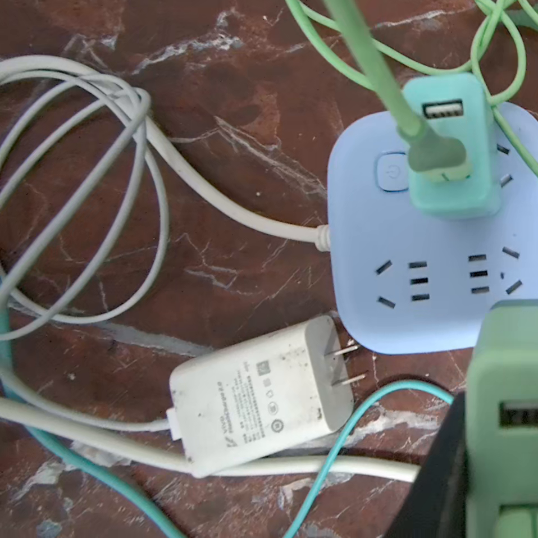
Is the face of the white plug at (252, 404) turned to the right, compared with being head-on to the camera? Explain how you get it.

Normal (right, down, forward): (-0.55, 0.08, -0.83)
Result: No

